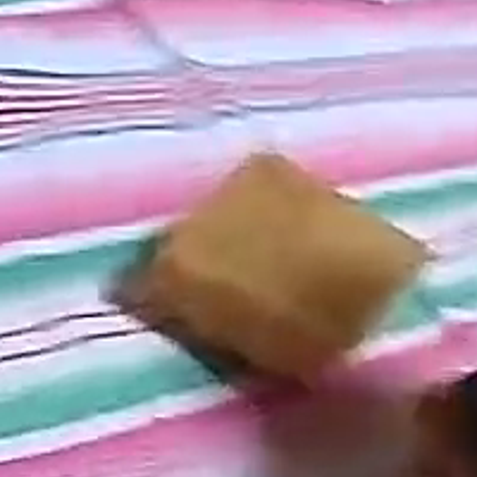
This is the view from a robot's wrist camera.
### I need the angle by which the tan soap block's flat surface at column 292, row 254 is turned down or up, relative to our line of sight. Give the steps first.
Normal (right, down, forward): (0.31, -0.73, -0.61)
Result: Up by 50°

